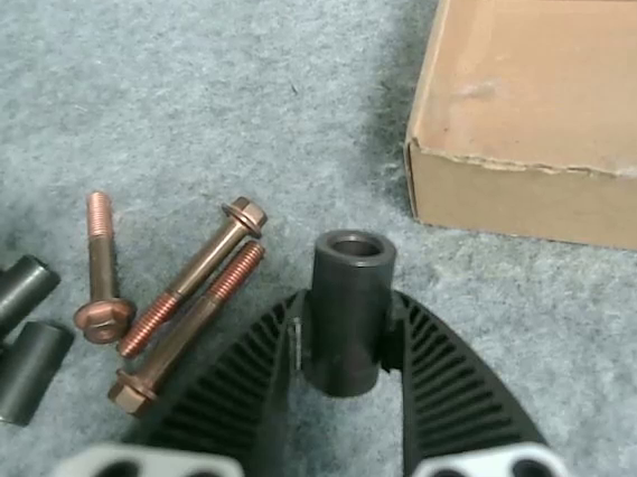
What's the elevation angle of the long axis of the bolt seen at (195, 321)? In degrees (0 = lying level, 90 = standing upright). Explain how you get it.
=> Ends: upper (260, 245); lower (121, 408)
Axis, lower to upper (right, down, forward): [0.56, -0.72, 0.41]
Up: [-0.21, -0.51, -0.83]
Result: 5 degrees
